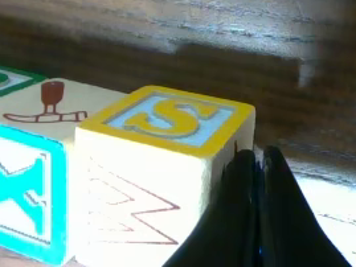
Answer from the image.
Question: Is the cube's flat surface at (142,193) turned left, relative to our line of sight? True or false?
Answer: true

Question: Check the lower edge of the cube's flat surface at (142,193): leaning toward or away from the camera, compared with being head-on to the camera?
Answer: away

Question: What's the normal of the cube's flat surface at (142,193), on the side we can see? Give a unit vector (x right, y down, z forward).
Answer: [-0.40, 0.36, -0.84]

